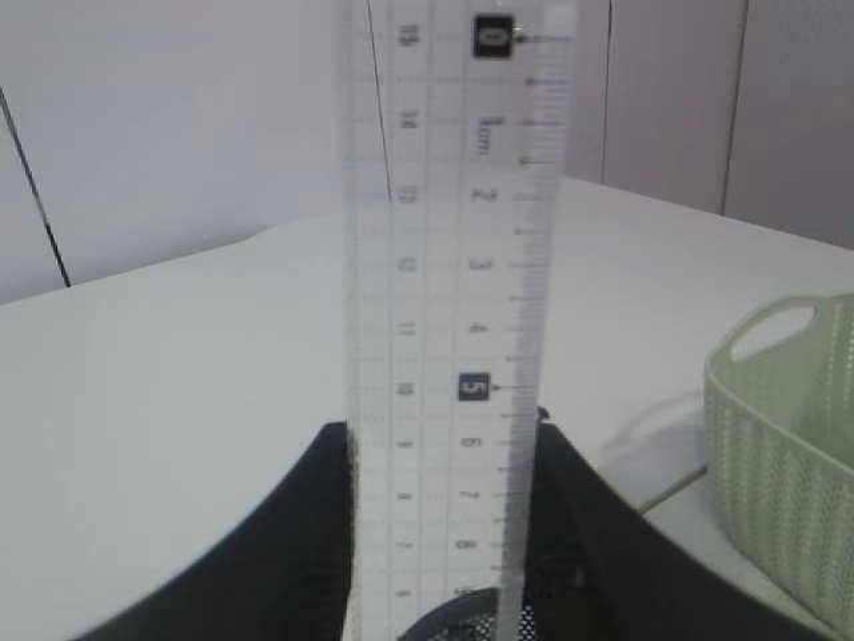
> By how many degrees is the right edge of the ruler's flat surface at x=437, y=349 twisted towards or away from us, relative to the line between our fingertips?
5 degrees towards us
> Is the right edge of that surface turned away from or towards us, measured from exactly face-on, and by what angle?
5 degrees towards us
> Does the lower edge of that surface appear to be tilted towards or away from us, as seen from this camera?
Away from us
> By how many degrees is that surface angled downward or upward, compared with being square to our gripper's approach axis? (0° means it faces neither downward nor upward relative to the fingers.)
1 degree downward
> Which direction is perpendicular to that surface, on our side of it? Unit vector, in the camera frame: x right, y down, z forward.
x=-0.09, y=0.41, z=-0.91
